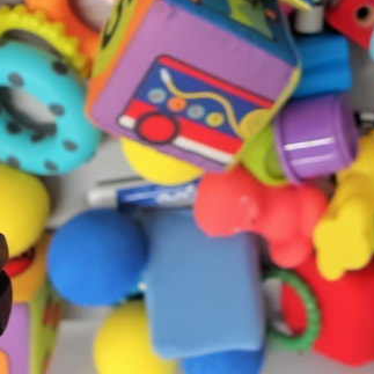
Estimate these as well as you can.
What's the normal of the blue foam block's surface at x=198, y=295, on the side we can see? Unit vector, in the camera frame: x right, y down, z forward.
[-0.18, -0.22, -0.96]

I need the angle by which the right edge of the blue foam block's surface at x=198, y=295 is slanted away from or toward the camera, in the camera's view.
9 deg toward

